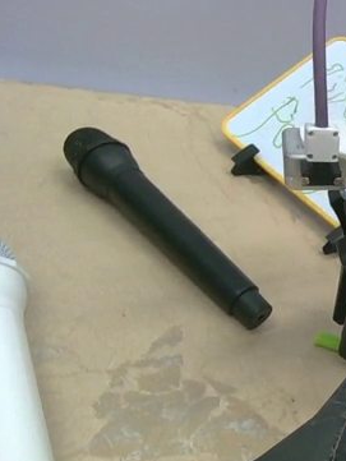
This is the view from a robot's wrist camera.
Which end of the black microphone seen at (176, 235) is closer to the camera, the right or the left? right
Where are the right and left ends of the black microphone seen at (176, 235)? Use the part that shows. (264, 320) and (70, 133)
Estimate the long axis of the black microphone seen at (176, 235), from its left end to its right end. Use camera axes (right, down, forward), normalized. x=0.58, y=0.61, z=-0.54
